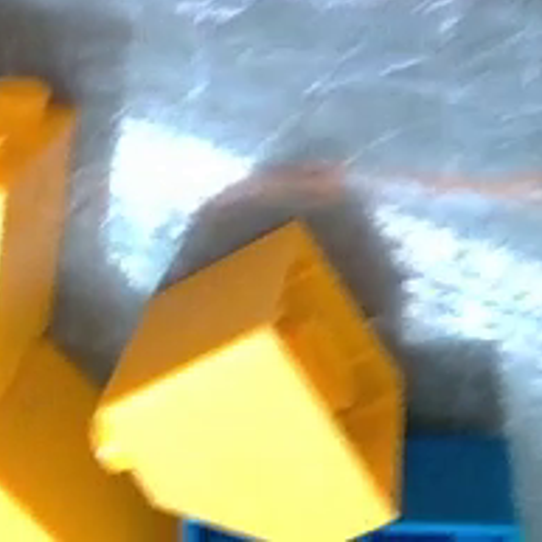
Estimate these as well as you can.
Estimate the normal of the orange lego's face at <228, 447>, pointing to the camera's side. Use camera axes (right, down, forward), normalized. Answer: [-0.14, 0.45, -0.88]
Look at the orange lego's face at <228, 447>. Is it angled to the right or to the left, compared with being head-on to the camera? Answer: to the left
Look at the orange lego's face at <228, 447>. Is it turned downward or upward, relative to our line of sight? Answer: downward
